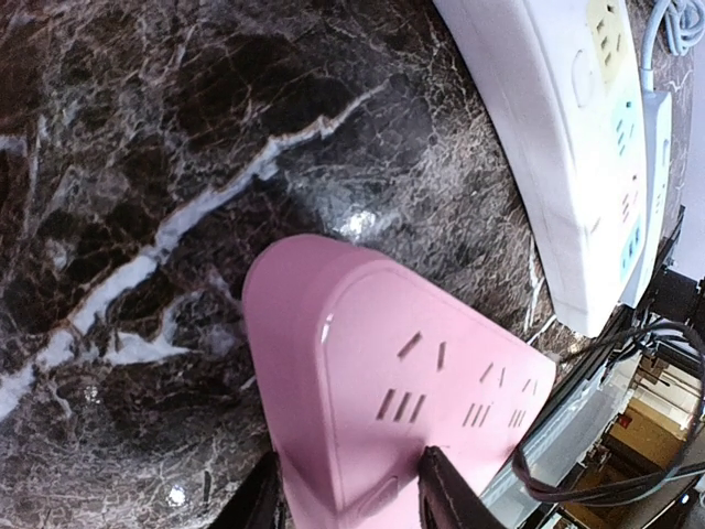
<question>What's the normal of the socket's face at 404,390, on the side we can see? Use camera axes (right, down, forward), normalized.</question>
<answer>x=0.63, y=0.20, z=-0.75</answer>
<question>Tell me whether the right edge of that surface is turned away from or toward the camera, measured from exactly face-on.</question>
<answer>Away from the camera</answer>
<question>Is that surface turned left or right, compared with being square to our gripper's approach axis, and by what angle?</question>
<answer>39 degrees right</answer>
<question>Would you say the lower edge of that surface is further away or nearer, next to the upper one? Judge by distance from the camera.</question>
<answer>Further away</answer>
